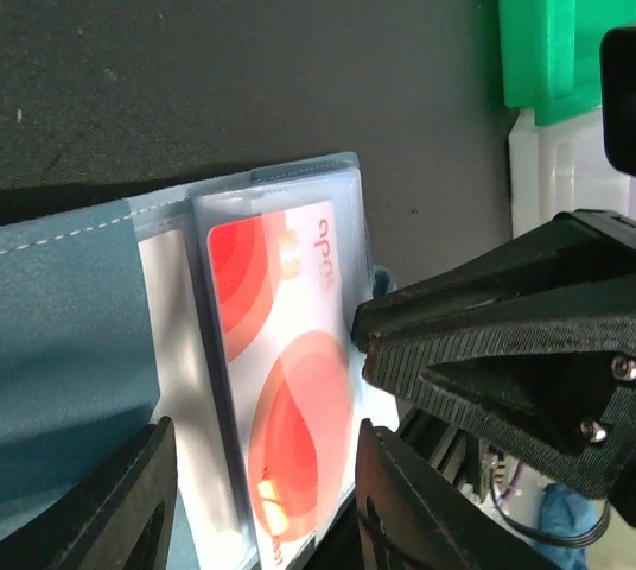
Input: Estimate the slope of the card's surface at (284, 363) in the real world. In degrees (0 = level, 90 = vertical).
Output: 5°
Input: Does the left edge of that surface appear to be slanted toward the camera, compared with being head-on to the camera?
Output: yep
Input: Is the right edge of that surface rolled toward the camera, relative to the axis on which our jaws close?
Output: nope
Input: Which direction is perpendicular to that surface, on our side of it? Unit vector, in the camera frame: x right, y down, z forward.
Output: [0.80, 0.04, -0.60]
